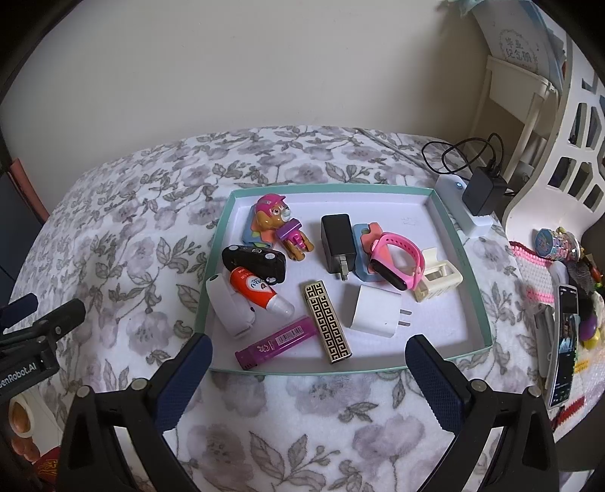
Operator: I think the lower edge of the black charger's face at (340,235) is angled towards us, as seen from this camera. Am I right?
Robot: Yes
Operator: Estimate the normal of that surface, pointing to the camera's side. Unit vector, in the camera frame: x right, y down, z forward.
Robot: [-0.02, -0.51, -0.86]
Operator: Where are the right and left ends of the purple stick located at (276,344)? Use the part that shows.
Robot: (314,322) and (239,364)
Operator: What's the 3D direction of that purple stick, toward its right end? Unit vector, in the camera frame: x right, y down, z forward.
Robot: [0.86, -0.44, 0.26]
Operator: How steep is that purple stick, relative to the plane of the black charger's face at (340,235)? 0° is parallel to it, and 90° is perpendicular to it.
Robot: 1 deg
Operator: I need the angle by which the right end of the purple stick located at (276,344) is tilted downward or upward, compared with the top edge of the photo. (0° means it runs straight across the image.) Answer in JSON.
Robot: {"direction": "up", "degrees": 29}
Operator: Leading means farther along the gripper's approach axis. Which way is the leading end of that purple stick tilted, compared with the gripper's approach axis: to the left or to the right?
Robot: Right
